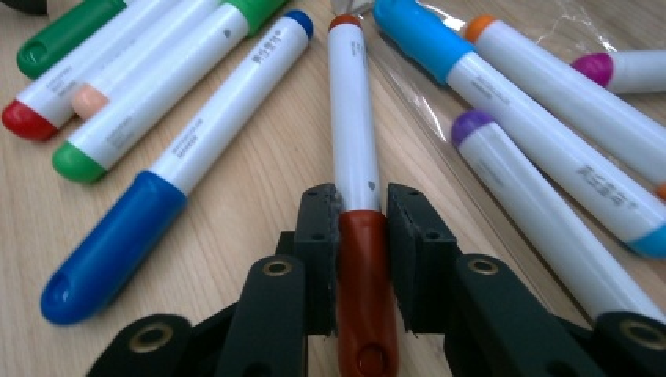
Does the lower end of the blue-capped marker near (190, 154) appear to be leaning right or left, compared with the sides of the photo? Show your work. Ends: lower (52, 321); upper (306, 15)
Result: left
